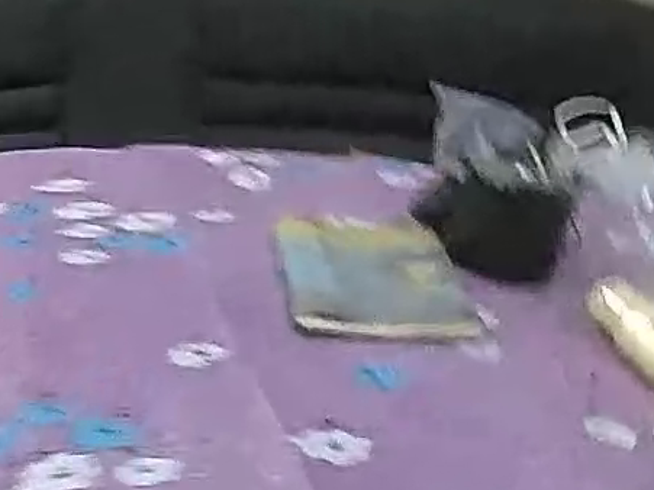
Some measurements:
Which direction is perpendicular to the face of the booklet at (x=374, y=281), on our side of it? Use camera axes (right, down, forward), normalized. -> x=0.14, y=-0.90, z=-0.42
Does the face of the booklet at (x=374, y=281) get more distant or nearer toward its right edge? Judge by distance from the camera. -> more distant
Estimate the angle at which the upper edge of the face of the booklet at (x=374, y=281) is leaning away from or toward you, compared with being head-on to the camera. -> 63 degrees away from me
